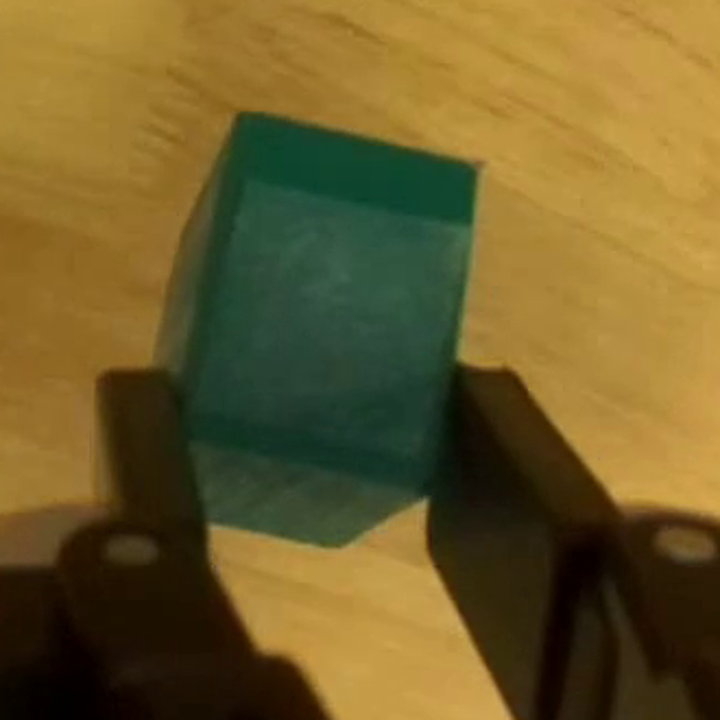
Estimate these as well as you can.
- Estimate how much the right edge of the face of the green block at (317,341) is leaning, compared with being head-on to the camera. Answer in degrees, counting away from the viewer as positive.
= 13
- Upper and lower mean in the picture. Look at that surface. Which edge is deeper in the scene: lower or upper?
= The upper edge
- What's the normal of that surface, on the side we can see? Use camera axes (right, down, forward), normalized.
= [0.24, -0.14, -0.96]
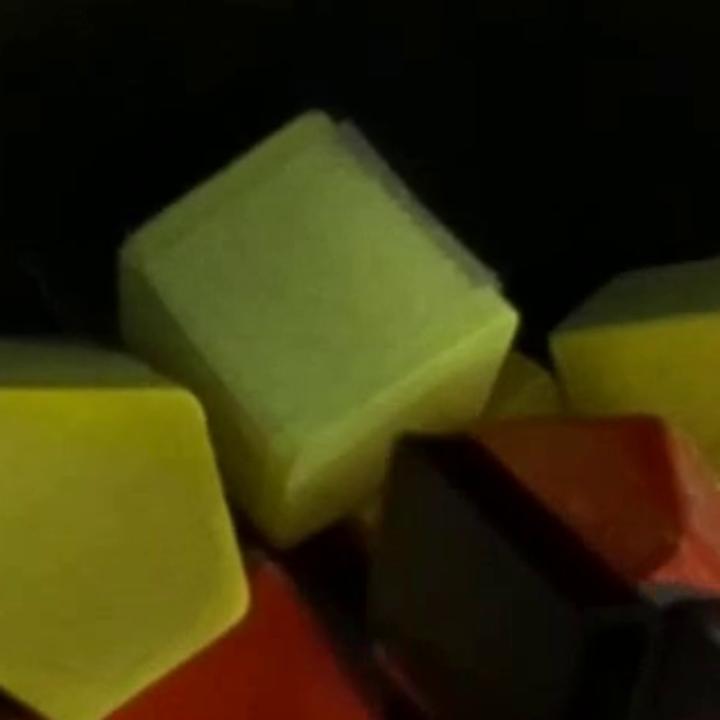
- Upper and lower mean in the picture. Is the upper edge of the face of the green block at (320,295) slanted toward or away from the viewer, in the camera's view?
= Away from the viewer
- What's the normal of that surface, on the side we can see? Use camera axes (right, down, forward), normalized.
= [0.12, -0.28, -0.95]
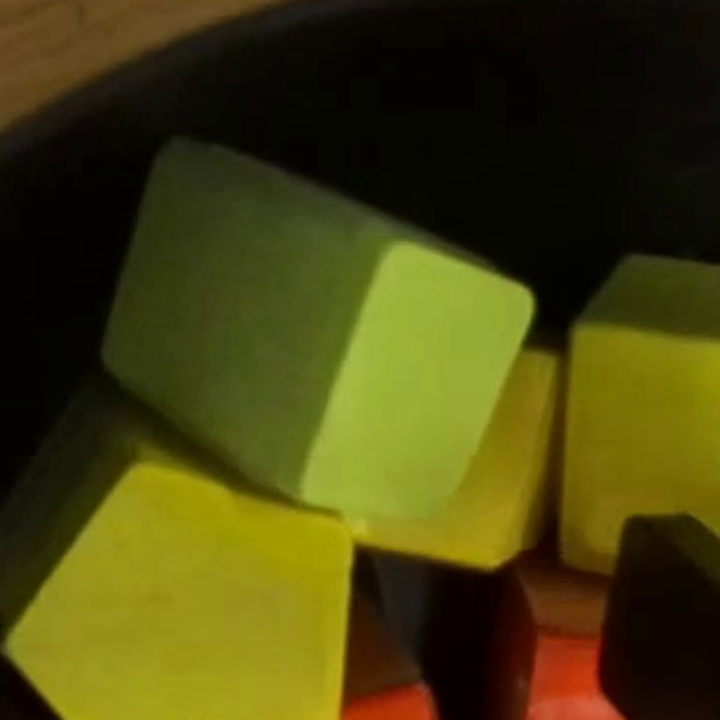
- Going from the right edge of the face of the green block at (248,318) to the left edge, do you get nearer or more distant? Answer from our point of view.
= More distant
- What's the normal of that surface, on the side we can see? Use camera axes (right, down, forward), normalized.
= [-0.60, -0.06, -0.80]
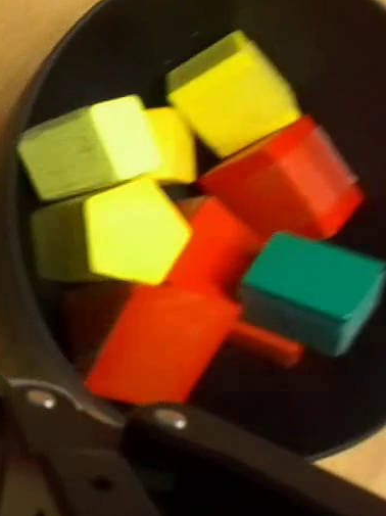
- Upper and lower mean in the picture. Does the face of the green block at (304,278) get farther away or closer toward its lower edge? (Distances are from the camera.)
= Closer
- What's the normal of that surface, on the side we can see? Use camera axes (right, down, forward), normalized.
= [-0.13, -0.45, -0.88]
